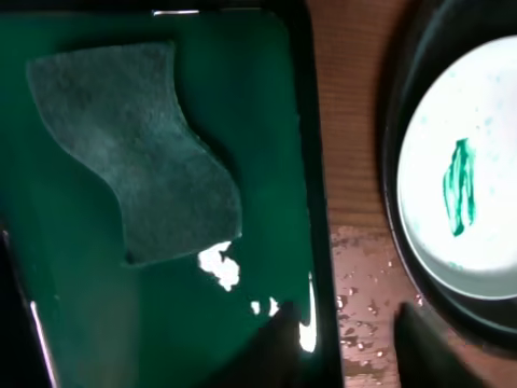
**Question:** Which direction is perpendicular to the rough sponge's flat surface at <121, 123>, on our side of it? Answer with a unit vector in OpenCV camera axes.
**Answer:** [0.07, 0.19, -0.98]

